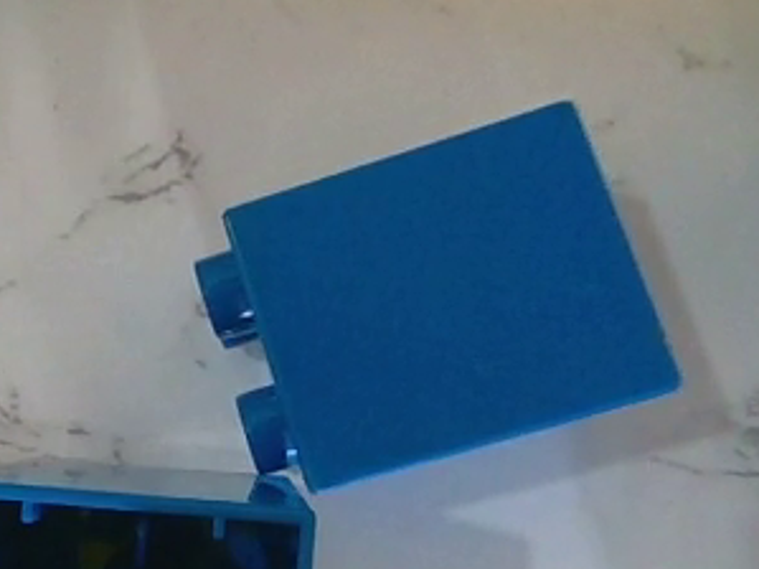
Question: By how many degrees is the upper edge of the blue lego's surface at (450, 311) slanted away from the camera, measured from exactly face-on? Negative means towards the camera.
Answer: 7

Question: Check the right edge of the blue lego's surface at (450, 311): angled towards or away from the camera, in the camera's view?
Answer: Away from the camera

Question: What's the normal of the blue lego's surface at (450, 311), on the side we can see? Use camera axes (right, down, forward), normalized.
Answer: [0.09, -0.14, -0.99]

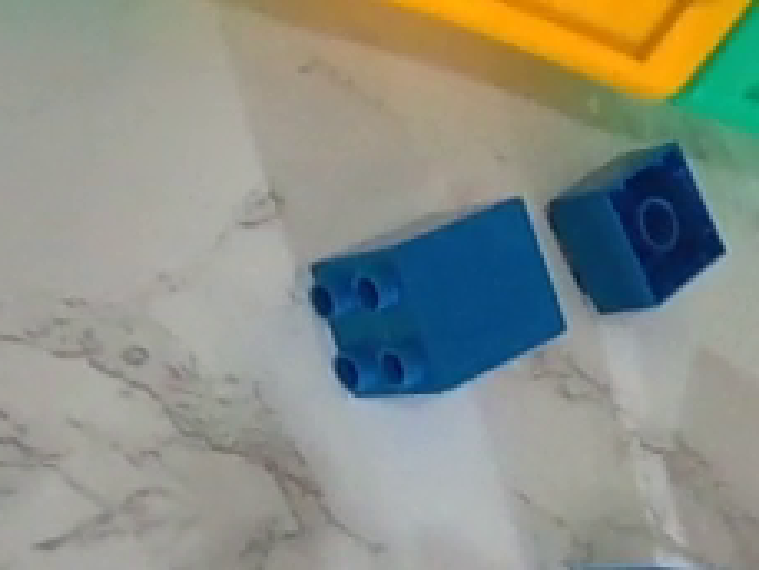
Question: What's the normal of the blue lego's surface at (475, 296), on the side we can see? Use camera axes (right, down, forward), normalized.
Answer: [0.59, -0.10, -0.80]

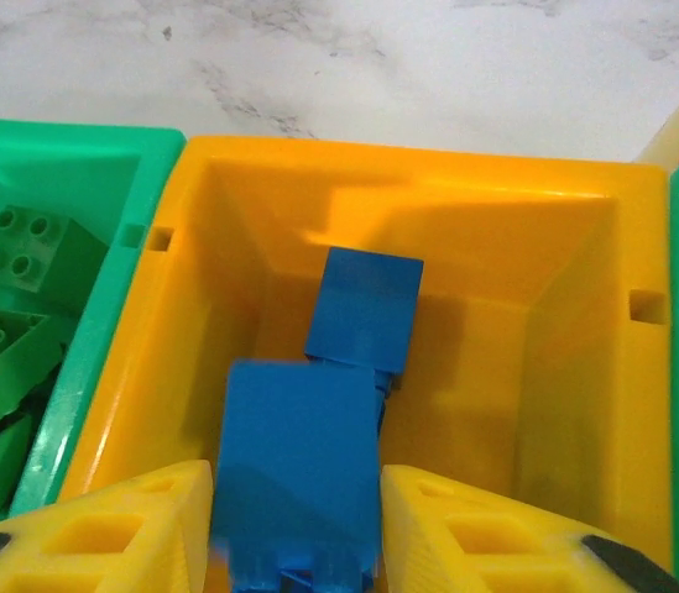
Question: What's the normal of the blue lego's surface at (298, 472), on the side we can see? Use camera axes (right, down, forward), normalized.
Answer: [0.01, -0.63, -0.77]

